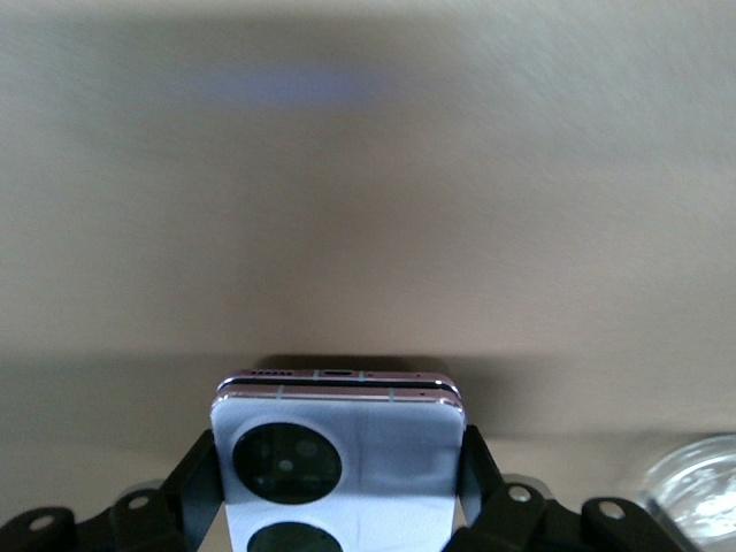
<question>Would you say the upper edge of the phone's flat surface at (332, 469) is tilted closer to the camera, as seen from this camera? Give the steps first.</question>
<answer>Normal (right, down, forward): [-0.01, 0.35, -0.94]
Result: yes</answer>
